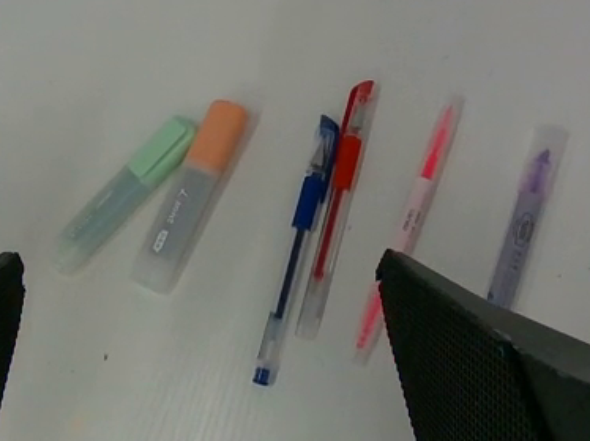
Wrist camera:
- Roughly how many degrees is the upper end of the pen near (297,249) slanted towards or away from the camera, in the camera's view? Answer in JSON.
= {"direction": "away", "degrees": 9}
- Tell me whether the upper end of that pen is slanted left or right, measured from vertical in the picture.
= right
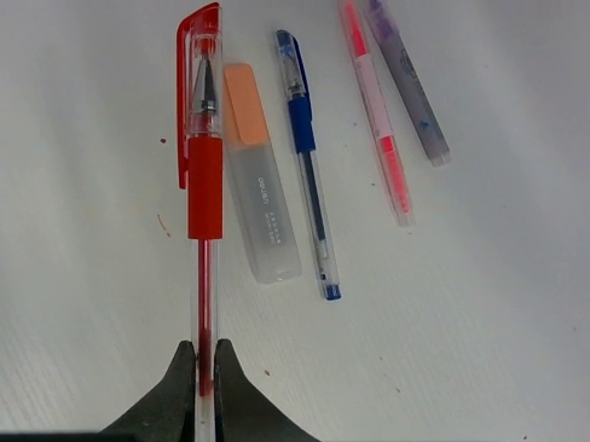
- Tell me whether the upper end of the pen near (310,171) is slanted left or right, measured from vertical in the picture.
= left
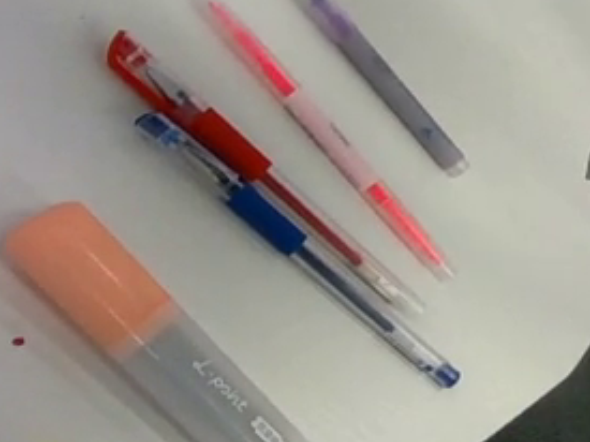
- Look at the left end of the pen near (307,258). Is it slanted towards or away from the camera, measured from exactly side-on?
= towards
